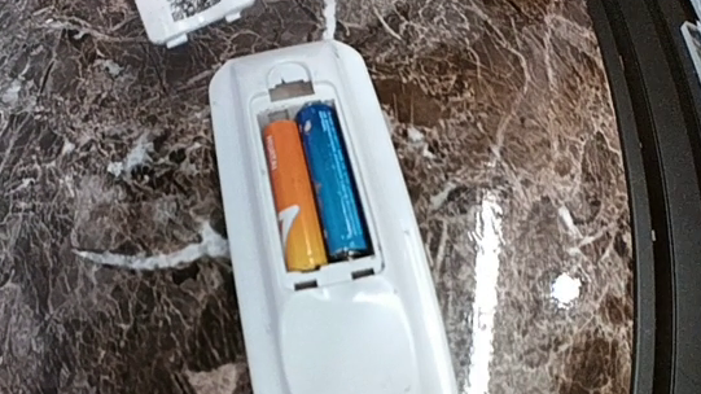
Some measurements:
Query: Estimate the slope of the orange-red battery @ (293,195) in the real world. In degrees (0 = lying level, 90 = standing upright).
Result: 0 degrees
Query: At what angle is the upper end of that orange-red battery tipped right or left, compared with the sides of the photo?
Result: left by 11 degrees
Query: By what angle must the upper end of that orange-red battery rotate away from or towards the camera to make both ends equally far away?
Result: turn it towards the camera by 25 degrees
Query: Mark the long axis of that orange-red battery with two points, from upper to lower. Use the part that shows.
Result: (279,120) and (307,270)
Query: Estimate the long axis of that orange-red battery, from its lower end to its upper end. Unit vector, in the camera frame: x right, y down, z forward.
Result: [-0.21, -0.90, 0.38]
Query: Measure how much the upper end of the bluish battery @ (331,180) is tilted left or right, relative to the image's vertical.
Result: left by 14 degrees
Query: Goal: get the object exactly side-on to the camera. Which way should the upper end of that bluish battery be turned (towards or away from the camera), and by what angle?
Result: turn it towards the camera by 24 degrees
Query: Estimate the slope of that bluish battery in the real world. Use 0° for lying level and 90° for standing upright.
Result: 2 degrees
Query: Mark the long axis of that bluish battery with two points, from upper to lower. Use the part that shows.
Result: (311,104) and (350,258)
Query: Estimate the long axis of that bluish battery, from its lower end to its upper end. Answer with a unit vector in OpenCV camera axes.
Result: [-0.23, -0.91, 0.35]
